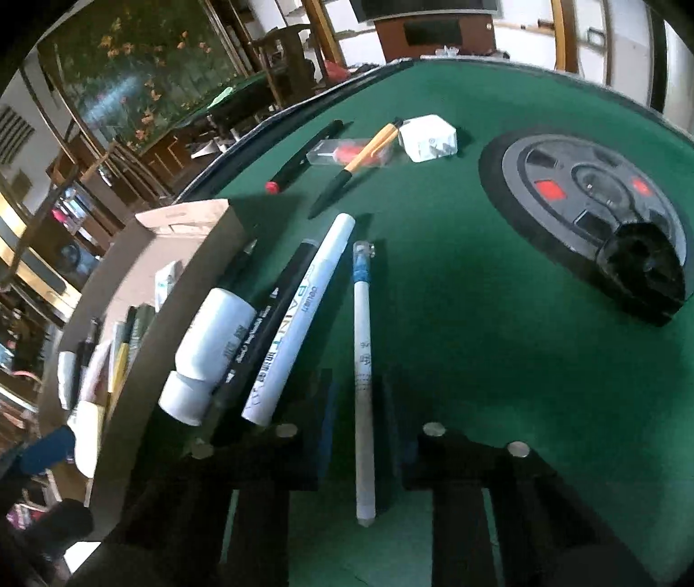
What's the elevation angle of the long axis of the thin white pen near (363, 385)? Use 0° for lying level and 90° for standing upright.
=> 0°
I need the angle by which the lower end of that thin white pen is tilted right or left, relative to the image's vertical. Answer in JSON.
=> {"direction": "right", "degrees": 1}
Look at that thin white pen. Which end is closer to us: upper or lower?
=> lower
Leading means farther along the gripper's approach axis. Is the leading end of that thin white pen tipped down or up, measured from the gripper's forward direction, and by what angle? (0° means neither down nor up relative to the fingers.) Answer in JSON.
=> {"direction": "up", "degrees": 43}
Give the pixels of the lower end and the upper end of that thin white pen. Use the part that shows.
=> (366, 526) and (360, 241)
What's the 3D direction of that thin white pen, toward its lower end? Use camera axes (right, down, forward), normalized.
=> x=-0.01, y=0.83, z=-0.56
